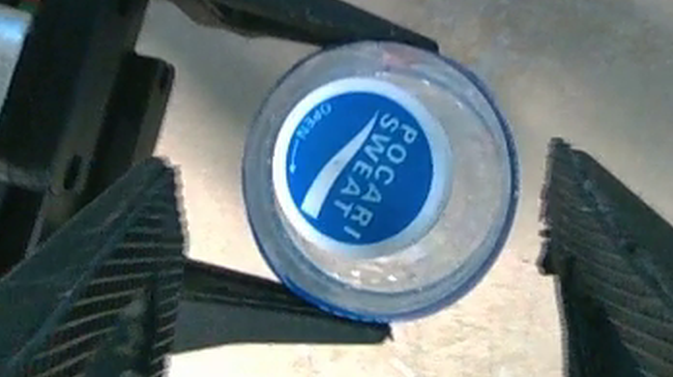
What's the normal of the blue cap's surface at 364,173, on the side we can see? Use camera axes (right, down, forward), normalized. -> x=-0.11, y=0.05, z=-0.99
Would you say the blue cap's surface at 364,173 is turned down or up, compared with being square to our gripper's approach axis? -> up
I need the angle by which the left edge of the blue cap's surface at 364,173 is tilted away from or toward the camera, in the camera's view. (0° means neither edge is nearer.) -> away by 4°
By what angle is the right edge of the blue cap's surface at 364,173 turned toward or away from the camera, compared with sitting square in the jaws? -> toward by 4°
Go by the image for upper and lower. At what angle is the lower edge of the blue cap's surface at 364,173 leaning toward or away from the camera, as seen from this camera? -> away by 2°
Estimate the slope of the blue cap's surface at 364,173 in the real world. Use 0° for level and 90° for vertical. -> 4°
